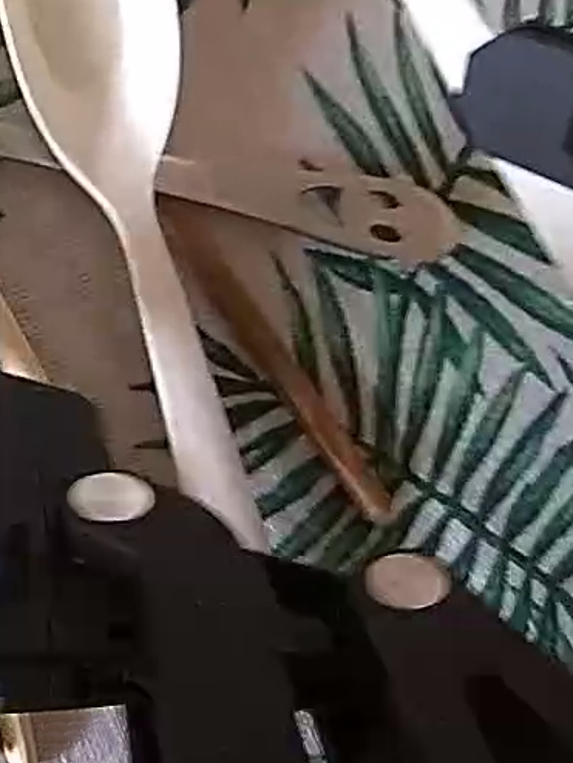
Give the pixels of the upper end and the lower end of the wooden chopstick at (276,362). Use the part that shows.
(161,204) and (389,520)
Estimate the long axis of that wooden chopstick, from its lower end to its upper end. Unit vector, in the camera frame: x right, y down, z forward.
x=-0.59, y=-0.81, z=-0.05
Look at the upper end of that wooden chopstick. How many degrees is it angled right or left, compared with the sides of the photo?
36 degrees left
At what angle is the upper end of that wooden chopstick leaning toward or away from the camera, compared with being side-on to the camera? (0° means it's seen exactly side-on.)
1 degree toward
